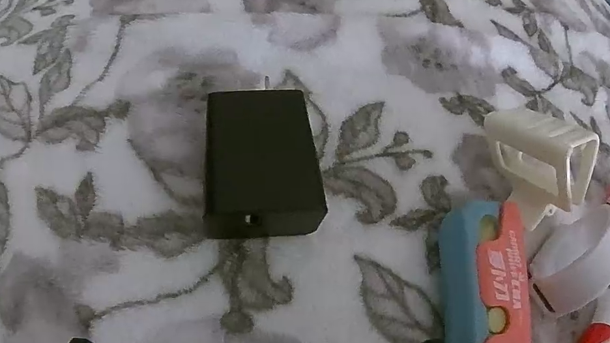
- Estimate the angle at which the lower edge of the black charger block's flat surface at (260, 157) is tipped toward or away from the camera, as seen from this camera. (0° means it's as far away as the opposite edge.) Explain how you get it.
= Normal (right, down, forward): (0.17, -0.43, -0.88)
Result: Toward the camera by 28°.
